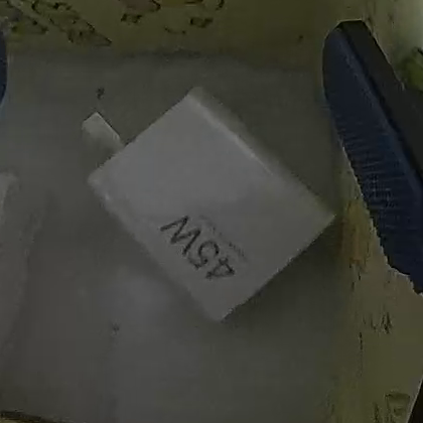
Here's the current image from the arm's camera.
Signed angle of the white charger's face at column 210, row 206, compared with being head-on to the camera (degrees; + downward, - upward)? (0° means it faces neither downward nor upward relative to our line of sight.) -1
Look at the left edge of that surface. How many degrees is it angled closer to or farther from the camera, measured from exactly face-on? Farther from the camera by 5°
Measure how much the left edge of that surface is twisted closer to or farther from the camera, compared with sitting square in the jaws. Farther from the camera by 9°
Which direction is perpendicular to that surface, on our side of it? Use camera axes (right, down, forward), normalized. [-0.08, -0.01, -1.00]
